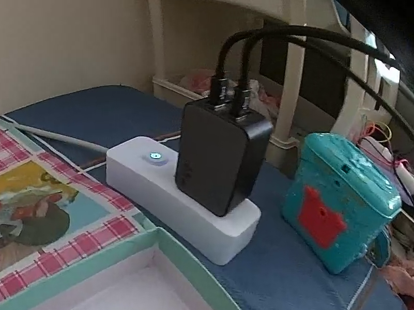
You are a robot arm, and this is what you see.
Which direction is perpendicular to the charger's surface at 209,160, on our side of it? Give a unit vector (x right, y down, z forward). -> (-0.50, 0.32, -0.80)
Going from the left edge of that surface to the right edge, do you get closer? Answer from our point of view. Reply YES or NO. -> YES
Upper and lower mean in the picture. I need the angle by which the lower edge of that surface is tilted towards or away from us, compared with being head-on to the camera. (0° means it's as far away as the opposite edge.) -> Away by 23 degrees
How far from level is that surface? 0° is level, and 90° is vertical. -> 89 degrees
